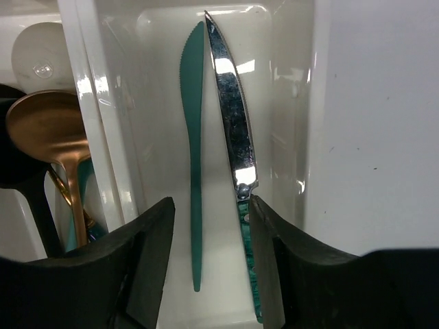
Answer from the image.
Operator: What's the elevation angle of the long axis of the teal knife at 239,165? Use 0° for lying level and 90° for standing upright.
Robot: 2 degrees
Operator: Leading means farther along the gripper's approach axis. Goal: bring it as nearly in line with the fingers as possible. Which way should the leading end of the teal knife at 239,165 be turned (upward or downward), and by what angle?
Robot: Turn it downward by 58 degrees
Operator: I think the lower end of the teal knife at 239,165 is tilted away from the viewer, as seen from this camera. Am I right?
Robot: Yep
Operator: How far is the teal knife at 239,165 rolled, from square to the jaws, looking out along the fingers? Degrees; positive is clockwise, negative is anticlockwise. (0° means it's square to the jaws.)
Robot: -8
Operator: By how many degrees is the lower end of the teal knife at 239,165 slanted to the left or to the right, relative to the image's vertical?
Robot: To the right by 7 degrees
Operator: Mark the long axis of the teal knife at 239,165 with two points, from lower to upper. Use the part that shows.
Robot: 258,322 and 221,9
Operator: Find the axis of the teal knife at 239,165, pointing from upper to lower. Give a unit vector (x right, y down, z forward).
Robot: x=0.13, y=0.94, z=0.30
